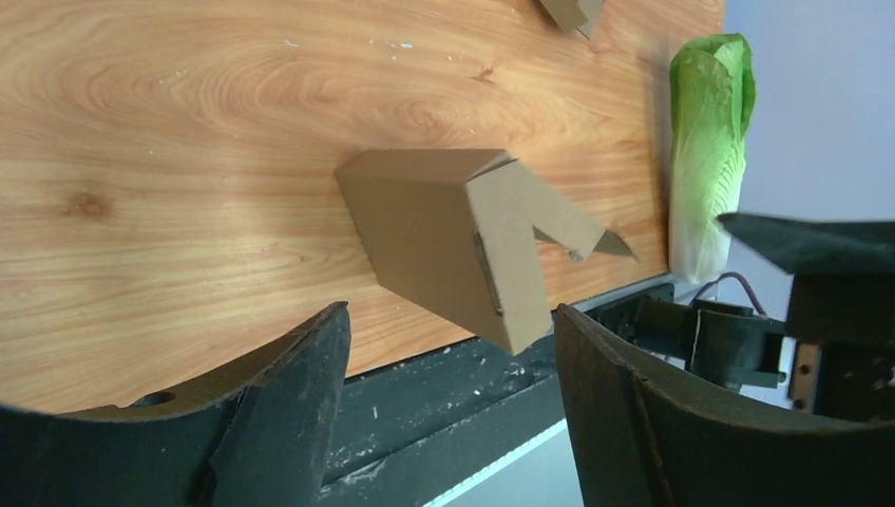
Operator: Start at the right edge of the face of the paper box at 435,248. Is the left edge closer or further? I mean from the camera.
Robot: further
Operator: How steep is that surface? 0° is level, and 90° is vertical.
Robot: 82 deg
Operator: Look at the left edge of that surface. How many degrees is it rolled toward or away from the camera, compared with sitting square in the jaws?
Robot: 50 deg away from the camera
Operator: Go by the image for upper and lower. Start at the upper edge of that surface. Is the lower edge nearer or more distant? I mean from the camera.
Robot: more distant
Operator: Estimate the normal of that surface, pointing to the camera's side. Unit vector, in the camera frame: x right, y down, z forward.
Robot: (-0.77, 0.45, -0.45)
